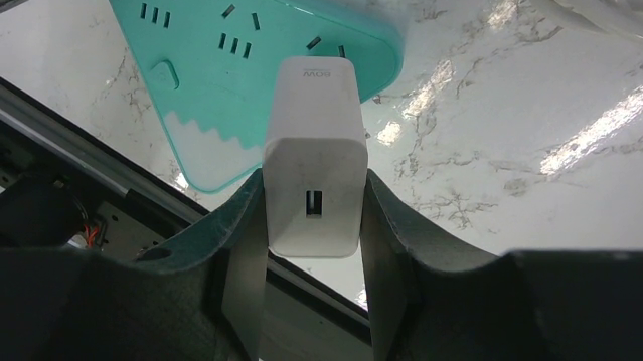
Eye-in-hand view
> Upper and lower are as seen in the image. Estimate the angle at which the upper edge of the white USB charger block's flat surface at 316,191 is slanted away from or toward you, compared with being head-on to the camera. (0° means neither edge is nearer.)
toward by 35 deg
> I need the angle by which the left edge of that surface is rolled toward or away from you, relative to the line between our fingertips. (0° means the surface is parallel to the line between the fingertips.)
away by 1 deg
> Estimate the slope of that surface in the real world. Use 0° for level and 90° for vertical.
16 deg
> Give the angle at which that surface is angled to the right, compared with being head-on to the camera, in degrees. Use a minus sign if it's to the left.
-2
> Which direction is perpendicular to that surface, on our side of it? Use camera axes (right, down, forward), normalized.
(-0.01, 0.55, -0.84)
